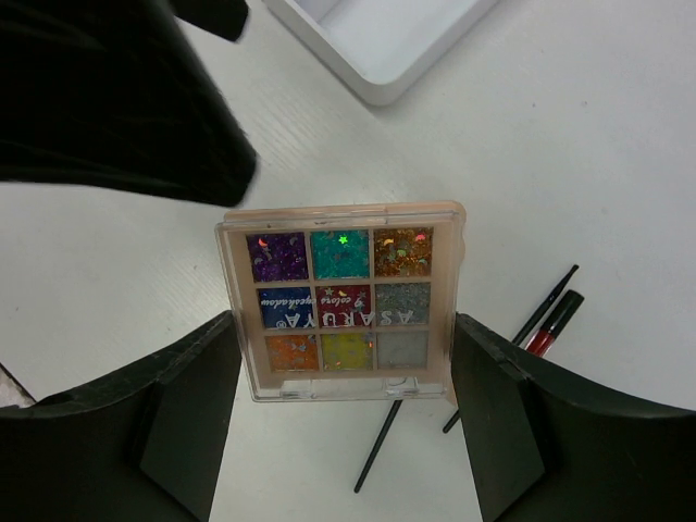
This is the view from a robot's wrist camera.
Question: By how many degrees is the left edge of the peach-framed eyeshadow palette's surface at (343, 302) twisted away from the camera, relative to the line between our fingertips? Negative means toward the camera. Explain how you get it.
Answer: Normal (right, down, forward): (-0.04, 0.43, -0.90)
Line between the fingertips: (1.00, -0.01, -0.01)
Result: 2

